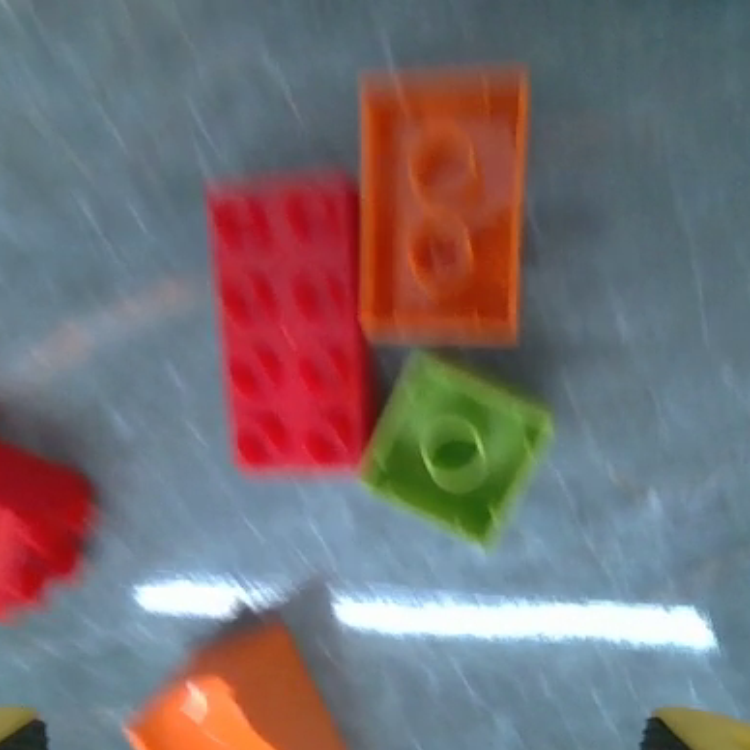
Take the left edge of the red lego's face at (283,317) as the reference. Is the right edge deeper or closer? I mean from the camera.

closer

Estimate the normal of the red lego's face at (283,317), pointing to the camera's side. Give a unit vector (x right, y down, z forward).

x=-0.19, y=0.14, z=-0.97

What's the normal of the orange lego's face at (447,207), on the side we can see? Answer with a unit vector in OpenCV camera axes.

x=-0.28, y=0.16, z=-0.95

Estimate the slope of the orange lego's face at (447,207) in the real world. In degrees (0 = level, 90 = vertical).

5 degrees

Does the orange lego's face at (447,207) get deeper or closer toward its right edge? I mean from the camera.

closer

